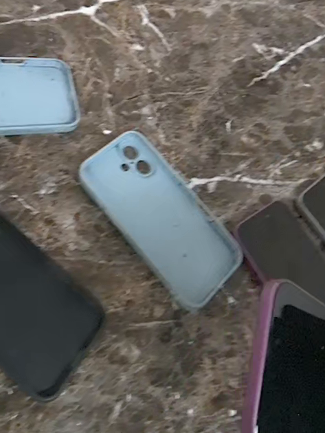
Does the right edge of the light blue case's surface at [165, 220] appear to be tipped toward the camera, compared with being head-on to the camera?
nope
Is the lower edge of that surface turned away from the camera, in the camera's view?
nope
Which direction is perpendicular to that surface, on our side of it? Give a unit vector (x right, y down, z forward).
(0.34, -0.41, -0.85)
